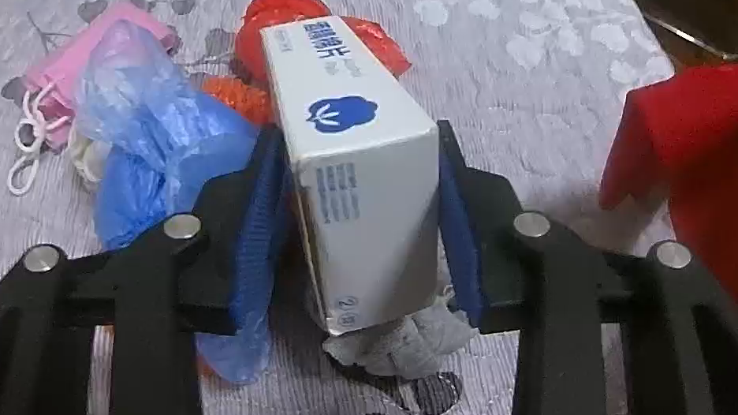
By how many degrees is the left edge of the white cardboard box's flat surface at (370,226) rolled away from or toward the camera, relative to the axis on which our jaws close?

13° toward the camera

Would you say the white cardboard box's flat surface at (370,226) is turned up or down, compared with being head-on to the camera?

down

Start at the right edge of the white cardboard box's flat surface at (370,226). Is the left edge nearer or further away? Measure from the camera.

nearer

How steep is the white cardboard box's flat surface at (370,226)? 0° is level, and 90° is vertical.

62°

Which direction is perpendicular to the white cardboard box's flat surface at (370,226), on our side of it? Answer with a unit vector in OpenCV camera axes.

x=0.27, y=0.55, z=-0.79

